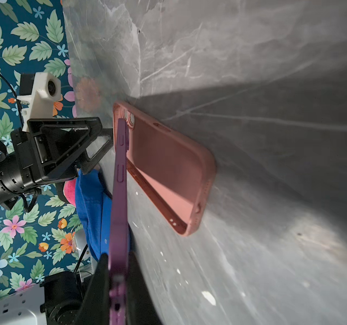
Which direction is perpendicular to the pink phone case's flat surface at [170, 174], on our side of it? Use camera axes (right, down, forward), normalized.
x=-0.77, y=0.18, z=-0.61

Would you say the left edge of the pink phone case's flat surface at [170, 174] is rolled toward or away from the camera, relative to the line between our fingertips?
Away from the camera.

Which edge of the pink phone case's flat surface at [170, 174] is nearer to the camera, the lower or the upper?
The upper edge.

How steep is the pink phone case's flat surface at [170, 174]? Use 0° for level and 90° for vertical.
1°.

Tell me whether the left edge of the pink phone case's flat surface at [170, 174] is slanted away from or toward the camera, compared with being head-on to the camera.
Away from the camera.

